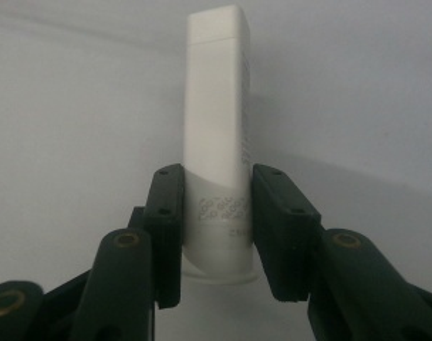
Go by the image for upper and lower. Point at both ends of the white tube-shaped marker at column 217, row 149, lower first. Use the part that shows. column 216, row 283 and column 217, row 7
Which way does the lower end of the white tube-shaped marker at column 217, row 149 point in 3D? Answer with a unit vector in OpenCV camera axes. x=0.00, y=1.00, z=-0.02
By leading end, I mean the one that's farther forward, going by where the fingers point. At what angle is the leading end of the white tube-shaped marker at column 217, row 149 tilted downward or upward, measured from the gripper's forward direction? up by 71 degrees
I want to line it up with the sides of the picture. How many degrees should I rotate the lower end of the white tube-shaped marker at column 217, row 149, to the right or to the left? 0 degrees
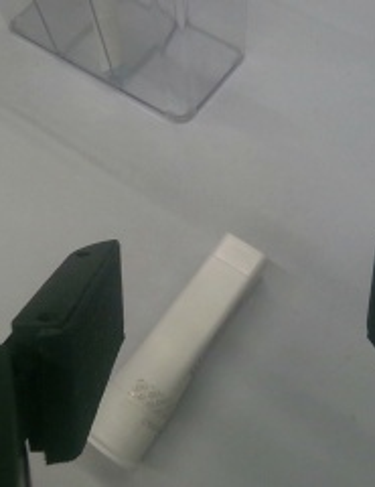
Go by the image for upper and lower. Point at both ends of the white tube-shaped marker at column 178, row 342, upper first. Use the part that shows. column 245, row 243 and column 103, row 452
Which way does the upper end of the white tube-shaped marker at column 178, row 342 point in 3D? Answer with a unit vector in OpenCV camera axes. x=0.56, y=-0.76, z=0.32
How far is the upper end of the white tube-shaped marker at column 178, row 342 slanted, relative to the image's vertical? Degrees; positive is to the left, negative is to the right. -34
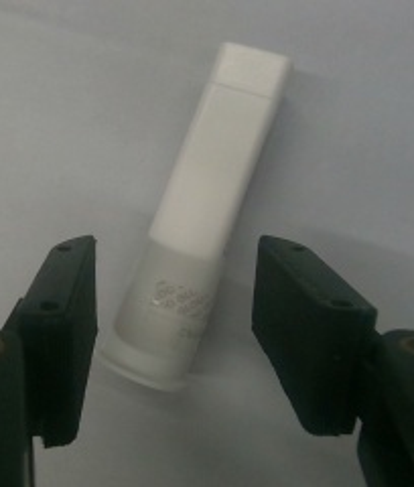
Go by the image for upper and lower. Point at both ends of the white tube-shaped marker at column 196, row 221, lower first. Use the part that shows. column 141, row 384 and column 254, row 47
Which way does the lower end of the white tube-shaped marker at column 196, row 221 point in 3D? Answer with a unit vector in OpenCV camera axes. x=-0.31, y=0.95, z=-0.08
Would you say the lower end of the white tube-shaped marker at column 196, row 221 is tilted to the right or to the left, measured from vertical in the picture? left
